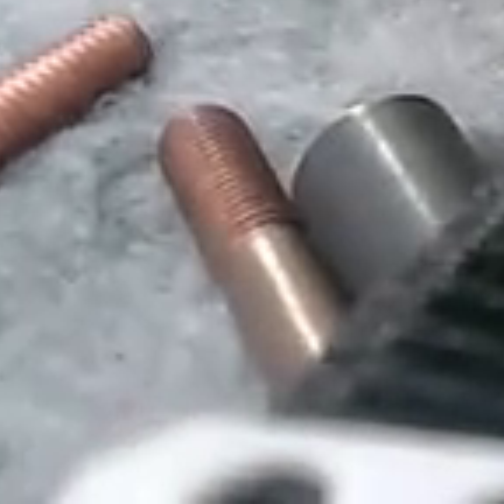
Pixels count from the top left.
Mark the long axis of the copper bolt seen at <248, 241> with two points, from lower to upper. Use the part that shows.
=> <311, 373> and <187, 110>
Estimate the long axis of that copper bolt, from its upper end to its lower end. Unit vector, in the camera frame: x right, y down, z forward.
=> x=0.32, y=0.64, z=-0.70
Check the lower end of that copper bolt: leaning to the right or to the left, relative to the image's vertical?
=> To the right.
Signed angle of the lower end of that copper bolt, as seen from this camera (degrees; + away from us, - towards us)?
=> -45
